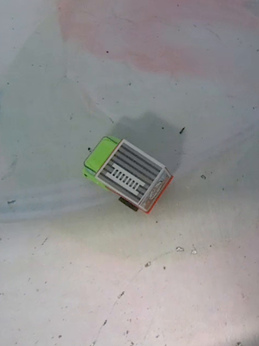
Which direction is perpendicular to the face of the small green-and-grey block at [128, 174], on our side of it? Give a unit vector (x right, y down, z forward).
(-0.24, -0.25, -0.94)
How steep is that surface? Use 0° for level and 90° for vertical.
1°
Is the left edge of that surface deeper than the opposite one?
yes
